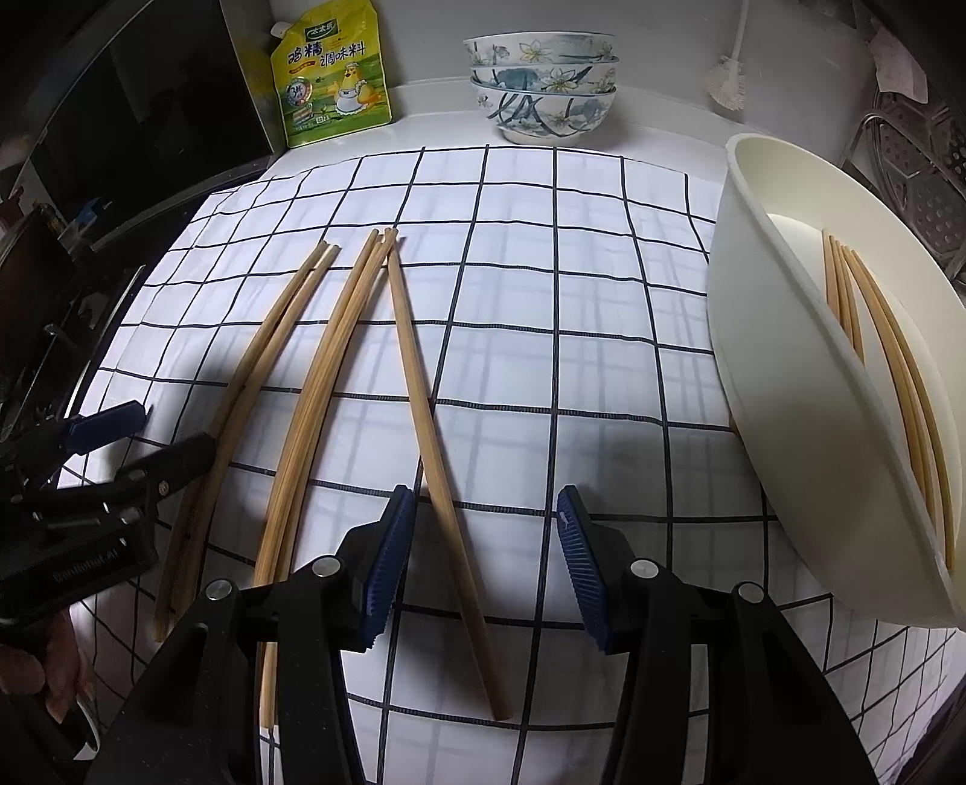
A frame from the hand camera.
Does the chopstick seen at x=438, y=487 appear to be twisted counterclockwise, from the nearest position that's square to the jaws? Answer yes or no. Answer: yes
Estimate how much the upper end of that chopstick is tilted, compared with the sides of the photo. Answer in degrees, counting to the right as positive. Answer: -14
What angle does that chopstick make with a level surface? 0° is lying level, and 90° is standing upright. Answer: 0 degrees
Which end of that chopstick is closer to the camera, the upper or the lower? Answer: lower
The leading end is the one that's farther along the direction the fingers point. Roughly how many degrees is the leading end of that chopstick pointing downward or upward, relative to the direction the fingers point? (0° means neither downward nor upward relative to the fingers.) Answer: 49 degrees up
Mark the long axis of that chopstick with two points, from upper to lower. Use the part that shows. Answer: x=390, y=249 and x=505, y=718
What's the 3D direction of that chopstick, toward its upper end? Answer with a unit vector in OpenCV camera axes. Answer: x=-0.26, y=-0.84, z=0.47
